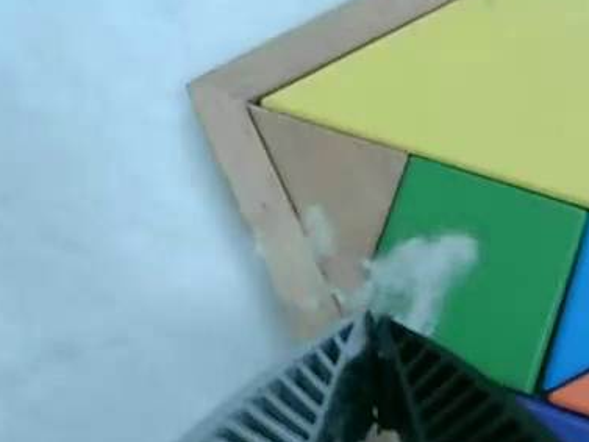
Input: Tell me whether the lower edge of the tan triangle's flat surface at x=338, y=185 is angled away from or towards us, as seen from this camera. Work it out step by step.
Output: Normal (right, down, forward): x=-0.28, y=-0.12, z=-0.95
Result: Towards
